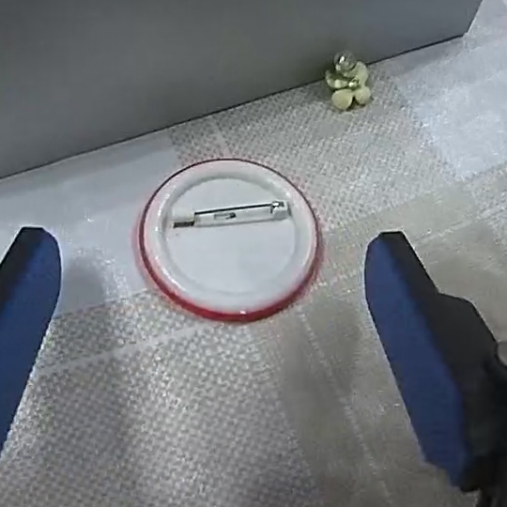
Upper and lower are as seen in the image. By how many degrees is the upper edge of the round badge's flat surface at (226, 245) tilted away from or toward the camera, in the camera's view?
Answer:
27 degrees away from the camera.
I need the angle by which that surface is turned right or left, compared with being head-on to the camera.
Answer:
5 degrees right.
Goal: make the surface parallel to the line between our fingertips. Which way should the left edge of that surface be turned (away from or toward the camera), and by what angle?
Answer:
Turn it 2 degrees away from the camera.
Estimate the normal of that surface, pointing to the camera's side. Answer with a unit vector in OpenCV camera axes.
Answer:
x=0.11, y=-0.43, z=-0.89
